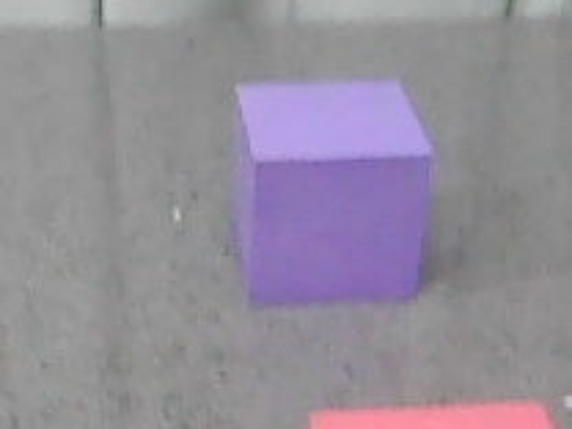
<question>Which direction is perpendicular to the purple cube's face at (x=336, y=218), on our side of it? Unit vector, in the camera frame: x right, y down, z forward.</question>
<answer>(0.12, 0.50, -0.86)</answer>
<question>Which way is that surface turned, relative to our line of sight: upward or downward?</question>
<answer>down</answer>
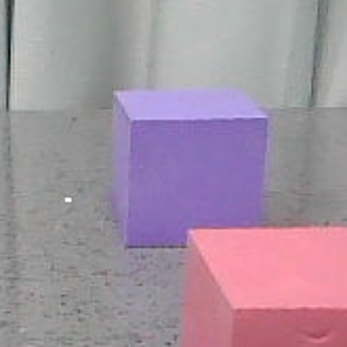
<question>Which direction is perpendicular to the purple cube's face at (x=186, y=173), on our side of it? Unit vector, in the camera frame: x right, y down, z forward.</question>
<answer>(0.17, 0.30, -0.94)</answer>
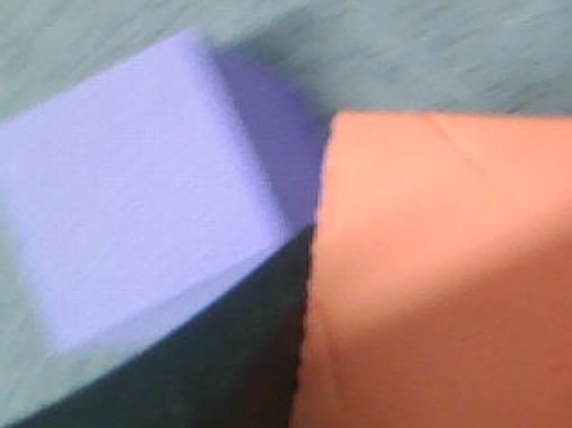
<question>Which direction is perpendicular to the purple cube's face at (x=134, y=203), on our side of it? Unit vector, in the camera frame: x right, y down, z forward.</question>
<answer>(-0.45, -0.08, -0.89)</answer>
